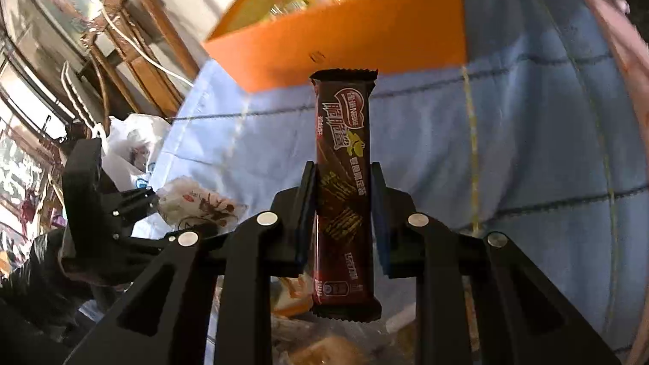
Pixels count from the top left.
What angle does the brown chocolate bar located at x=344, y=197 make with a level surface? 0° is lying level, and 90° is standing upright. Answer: 14°
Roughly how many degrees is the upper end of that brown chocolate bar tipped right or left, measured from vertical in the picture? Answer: 1° right
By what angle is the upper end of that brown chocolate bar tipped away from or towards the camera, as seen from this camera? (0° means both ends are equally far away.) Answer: 1° away
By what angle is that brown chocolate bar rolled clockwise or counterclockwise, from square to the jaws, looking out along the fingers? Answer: 1° clockwise
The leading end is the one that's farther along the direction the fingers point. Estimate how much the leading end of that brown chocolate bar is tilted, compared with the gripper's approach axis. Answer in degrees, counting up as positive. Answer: 54
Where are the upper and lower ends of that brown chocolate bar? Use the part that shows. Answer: x=345, y=69 and x=342, y=321
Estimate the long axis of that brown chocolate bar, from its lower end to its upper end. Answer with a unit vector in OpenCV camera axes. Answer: x=0.03, y=-1.00, z=0.06
